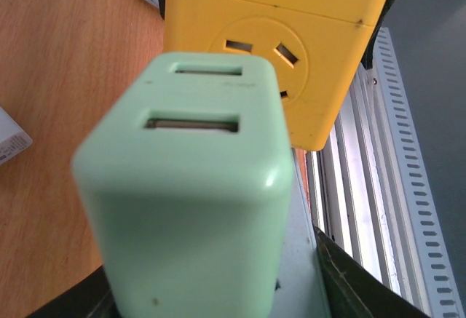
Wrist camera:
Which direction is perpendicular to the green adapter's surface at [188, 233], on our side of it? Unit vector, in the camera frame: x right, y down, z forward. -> [-0.02, 0.64, -0.77]
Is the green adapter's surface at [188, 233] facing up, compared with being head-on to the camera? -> No.
